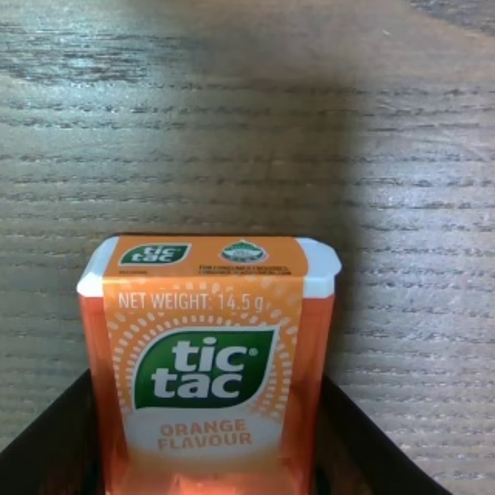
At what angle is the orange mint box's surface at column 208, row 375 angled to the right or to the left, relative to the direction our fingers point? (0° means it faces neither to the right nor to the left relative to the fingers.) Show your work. Normal (right, down, forward): x=0.12, y=0.34, z=-0.93
Fingers: x=-0.02, y=-0.50, z=0.87
Result: 6 degrees right
